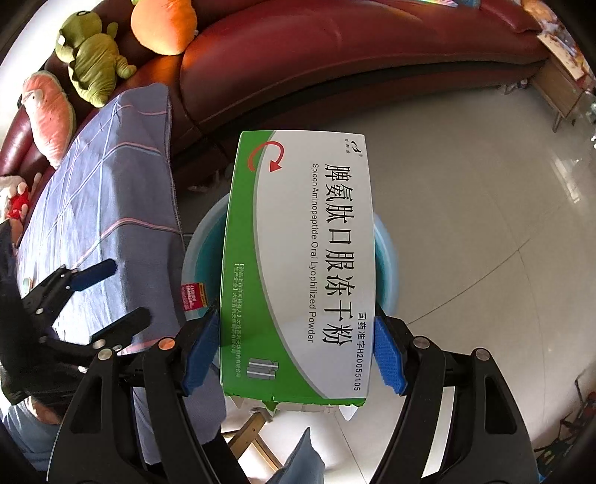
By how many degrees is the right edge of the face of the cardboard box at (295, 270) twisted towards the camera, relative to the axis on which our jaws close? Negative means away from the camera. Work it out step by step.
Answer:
Normal (right, down, forward): x=-0.08, y=-0.21, z=-0.97
Line between the fingertips: x=1.00, y=0.00, z=0.02
Result: 6
